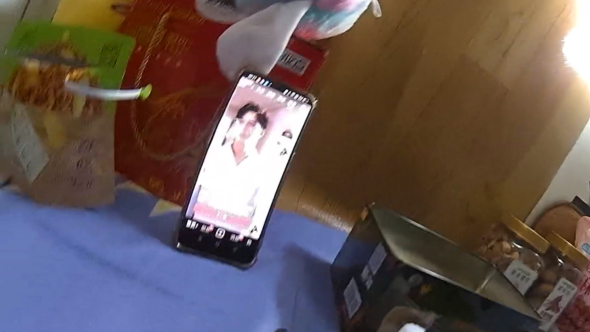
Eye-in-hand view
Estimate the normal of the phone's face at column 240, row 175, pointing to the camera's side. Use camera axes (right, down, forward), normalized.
[0.29, 0.01, -0.96]
